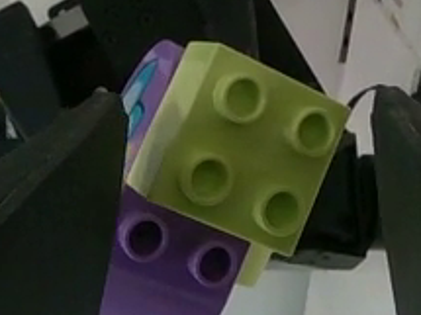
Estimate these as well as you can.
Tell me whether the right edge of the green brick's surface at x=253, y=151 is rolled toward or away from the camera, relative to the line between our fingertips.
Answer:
Away.
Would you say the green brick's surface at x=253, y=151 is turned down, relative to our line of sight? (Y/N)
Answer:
Y
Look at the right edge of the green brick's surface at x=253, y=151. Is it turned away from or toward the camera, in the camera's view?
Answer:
Away.
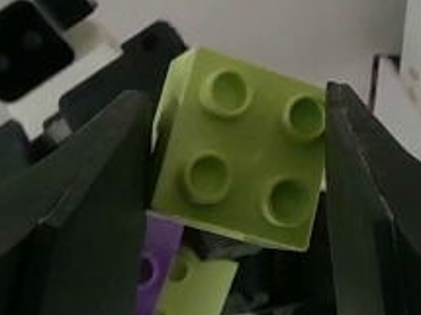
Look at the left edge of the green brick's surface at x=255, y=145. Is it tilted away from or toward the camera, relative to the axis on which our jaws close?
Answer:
Toward.
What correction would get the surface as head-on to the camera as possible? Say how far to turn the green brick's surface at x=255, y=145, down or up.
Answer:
Turn it 3 degrees down.
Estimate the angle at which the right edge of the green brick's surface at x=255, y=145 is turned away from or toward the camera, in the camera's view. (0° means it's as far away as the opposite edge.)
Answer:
15 degrees away.
